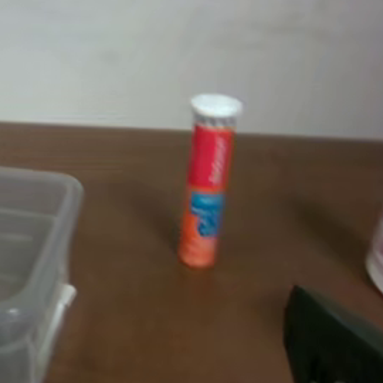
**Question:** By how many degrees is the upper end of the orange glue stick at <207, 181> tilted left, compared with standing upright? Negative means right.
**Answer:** -1

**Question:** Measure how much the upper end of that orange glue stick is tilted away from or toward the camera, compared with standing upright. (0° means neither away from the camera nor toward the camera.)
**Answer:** toward by 1°

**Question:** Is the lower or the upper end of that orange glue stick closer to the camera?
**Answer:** upper

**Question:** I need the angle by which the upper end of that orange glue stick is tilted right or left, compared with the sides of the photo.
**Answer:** right by 8°

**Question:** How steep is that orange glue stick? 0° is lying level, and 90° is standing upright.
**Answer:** 89°

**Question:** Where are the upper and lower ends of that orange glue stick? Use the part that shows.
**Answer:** <218, 95> and <194, 267>

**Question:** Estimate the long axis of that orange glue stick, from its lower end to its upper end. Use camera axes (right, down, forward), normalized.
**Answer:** x=0.11, y=-0.84, z=-0.54

